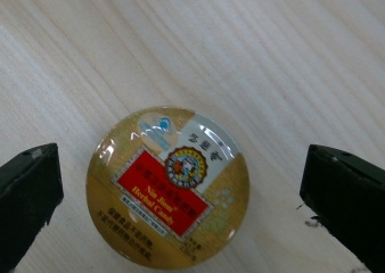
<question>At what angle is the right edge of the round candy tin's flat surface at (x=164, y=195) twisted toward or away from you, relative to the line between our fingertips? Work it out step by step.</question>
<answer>Normal (right, down, forward): (0.13, 0.02, -0.99)
Line between the fingertips: (0.99, 0.01, 0.14)
Result: 0°.</answer>
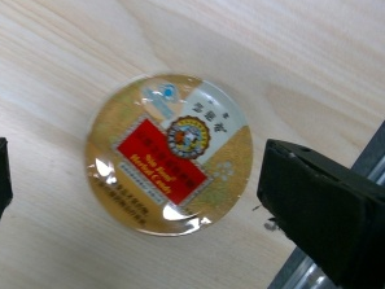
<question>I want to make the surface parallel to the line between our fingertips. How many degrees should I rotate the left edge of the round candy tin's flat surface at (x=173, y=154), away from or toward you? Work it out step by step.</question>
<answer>Normal (right, down, forward): (0.26, 0.18, -0.95)
Line between the fingertips: (0.96, 0.00, 0.29)
Result: Turn it toward me by 2°.</answer>
